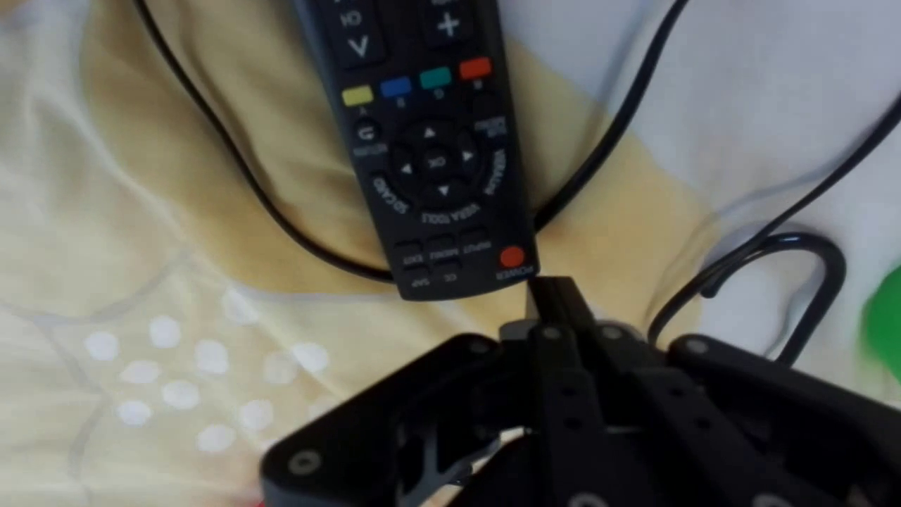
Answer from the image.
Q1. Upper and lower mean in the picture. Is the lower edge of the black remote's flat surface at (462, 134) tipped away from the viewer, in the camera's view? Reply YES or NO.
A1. YES

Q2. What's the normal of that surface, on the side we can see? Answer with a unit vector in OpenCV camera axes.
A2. (0.11, 0.53, -0.84)

